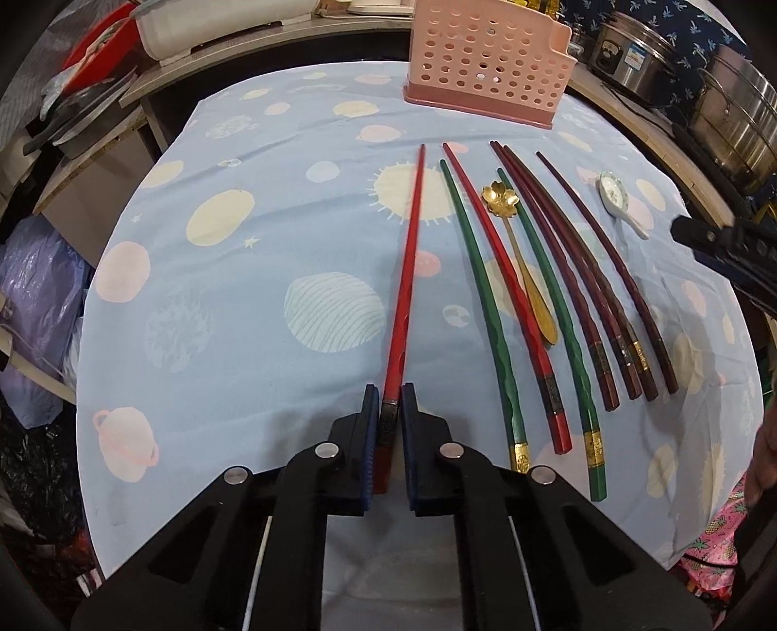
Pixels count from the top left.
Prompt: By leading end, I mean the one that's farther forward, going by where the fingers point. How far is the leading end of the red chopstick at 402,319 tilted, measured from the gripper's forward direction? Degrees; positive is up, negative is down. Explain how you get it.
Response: Ends: upper 423,144; lower 377,493
Axis, lower to upper (right, down, forward): x=0.14, y=-0.87, z=0.47
Fingers: x=-0.01, y=-0.27, z=0.96
Result: 46

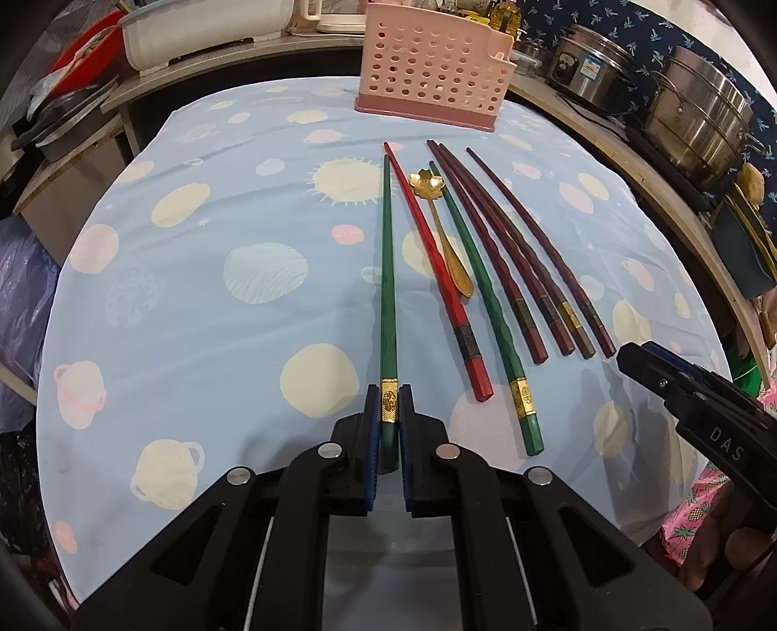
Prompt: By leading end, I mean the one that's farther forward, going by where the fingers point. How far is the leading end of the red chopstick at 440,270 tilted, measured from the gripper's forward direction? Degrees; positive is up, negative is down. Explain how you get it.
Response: Ends: upper 385,143; lower 486,400
Axis, lower to upper (right, down, forward): x=-0.20, y=-0.84, z=0.50
Fingers: x=-0.01, y=-0.27, z=0.96
Result: 44

